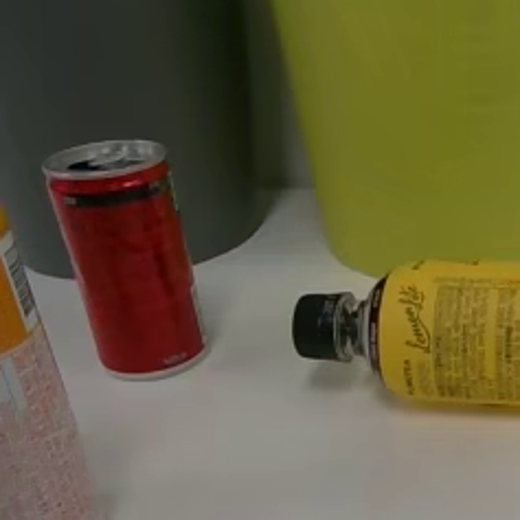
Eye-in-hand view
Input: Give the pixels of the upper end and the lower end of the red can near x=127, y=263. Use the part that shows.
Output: x=97, y=142 and x=156, y=377
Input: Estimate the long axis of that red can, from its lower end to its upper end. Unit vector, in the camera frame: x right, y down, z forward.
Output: x=-0.13, y=-0.92, z=-0.37
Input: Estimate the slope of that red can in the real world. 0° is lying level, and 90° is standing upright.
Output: 89 deg
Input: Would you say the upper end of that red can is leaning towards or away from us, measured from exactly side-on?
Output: towards us
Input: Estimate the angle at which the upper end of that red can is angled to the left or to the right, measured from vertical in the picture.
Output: to the left by 14 deg
